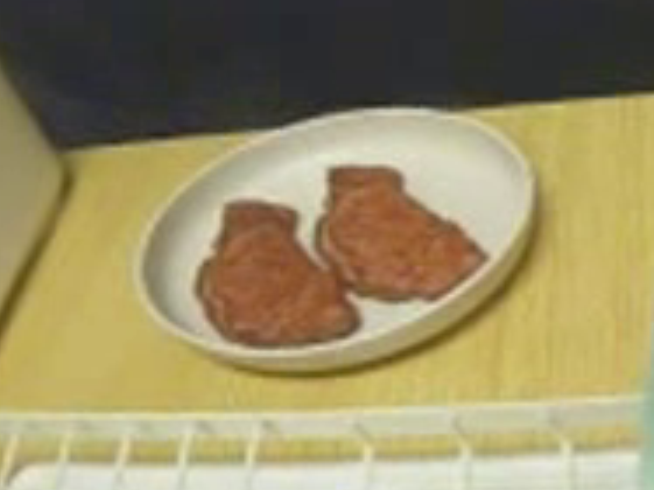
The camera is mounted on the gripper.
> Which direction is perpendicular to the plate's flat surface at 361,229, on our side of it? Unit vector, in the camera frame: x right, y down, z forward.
(-0.27, -0.73, -0.62)
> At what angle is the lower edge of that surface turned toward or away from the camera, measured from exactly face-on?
50° toward
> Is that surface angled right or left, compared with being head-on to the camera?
left
